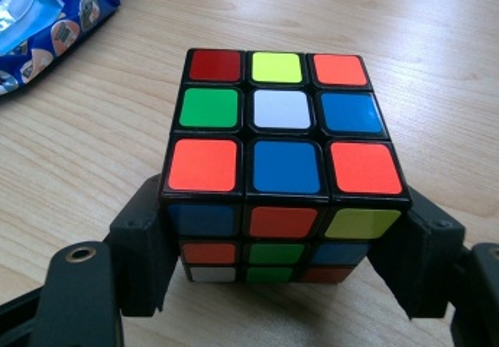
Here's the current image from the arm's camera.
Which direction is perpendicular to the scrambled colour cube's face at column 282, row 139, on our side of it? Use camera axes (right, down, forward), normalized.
(0.06, -0.54, -0.84)

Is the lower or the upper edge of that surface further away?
the upper edge

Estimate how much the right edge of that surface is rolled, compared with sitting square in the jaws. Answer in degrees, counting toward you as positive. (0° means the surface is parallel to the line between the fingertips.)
-2

